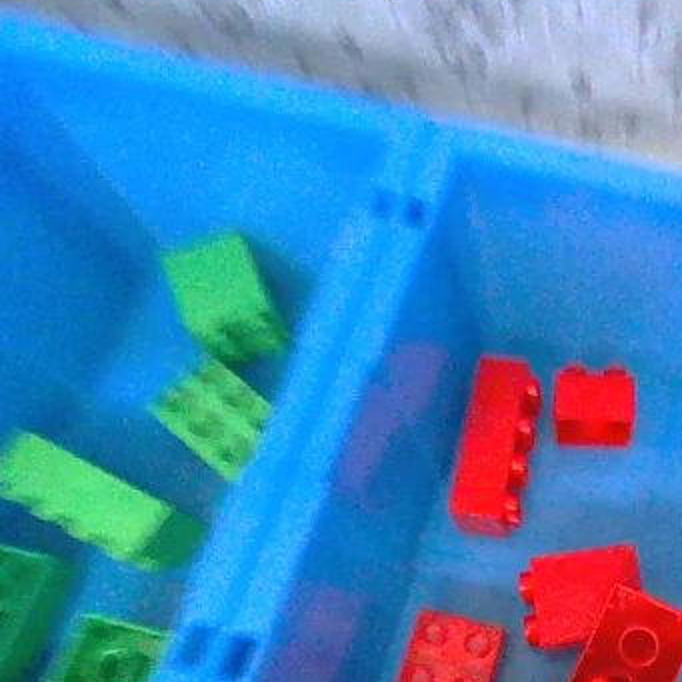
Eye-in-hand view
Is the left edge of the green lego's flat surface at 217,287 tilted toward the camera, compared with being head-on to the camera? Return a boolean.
false
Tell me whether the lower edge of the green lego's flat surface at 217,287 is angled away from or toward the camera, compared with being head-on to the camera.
toward the camera
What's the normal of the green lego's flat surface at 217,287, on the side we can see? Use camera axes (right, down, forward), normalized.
x=-0.26, y=-0.45, z=-0.85
